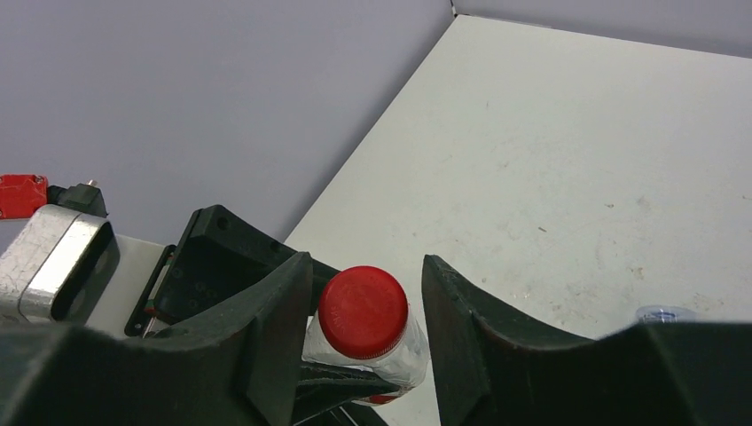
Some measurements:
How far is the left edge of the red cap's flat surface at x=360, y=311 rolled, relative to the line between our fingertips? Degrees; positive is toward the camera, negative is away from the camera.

-6

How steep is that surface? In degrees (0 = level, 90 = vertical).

20 degrees

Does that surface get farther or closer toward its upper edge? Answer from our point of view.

farther

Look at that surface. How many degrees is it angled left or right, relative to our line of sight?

8 degrees left

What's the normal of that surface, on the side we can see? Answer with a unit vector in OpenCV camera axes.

[-0.10, -0.46, -0.88]

